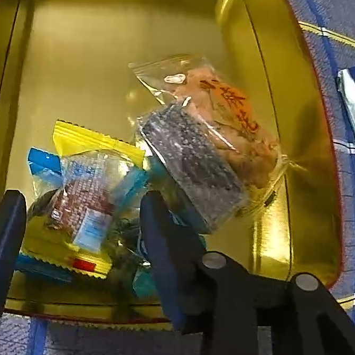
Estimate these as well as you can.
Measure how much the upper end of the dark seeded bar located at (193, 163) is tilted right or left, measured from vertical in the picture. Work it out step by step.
Ends: upper (154, 110); lower (231, 216)
Result: Left by 36 deg
